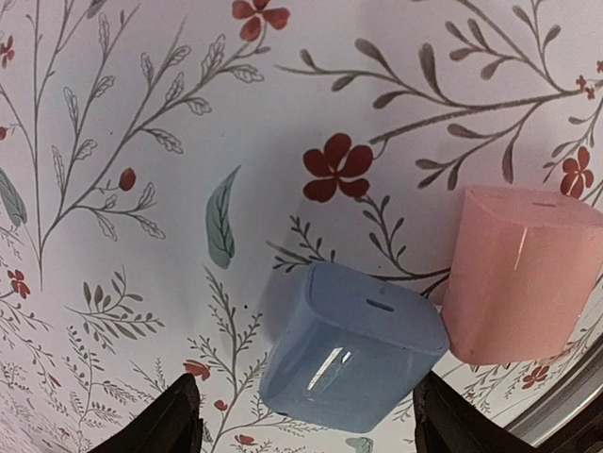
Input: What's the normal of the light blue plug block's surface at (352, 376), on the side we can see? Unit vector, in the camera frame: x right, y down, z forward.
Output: x=-0.08, y=0.37, z=-0.93
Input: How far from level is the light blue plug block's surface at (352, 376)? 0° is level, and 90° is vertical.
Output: 1 degree.
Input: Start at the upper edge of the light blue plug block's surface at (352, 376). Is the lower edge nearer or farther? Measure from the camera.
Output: Farther.
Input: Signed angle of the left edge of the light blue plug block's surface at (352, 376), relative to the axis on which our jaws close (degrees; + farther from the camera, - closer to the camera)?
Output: 5
